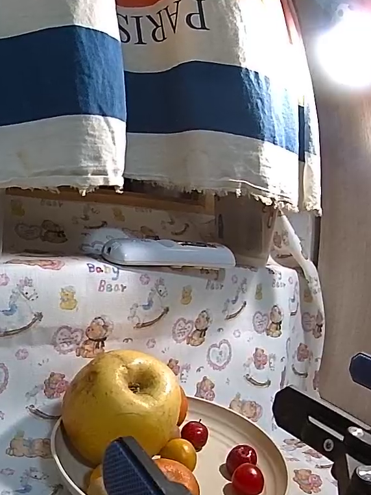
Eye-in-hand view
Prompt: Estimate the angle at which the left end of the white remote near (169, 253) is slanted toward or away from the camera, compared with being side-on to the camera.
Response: 35° toward the camera.

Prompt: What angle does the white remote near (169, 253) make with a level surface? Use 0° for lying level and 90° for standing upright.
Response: 1°.

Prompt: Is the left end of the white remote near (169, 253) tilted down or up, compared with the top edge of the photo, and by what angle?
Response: 2° up.

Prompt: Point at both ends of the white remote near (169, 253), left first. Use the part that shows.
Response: (102, 252) and (235, 256)

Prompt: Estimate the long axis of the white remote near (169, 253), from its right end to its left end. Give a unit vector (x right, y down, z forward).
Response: (-0.81, -0.02, -0.59)

